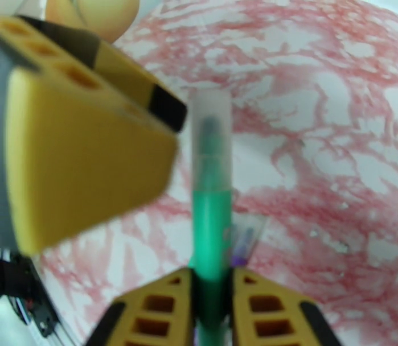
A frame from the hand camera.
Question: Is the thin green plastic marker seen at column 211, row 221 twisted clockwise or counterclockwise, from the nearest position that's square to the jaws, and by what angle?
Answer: Clockwise by 1°

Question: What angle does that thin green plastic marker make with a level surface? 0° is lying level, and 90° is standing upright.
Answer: 21°

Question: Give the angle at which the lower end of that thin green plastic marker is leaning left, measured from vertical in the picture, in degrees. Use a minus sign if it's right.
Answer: 0

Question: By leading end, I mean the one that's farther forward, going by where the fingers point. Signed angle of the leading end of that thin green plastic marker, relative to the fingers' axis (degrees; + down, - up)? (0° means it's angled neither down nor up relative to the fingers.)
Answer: -59

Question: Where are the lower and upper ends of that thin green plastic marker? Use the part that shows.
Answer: column 211, row 345 and column 211, row 90

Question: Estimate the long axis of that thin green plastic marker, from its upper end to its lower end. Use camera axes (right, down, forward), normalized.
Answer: [0.00, 1.00, -0.03]

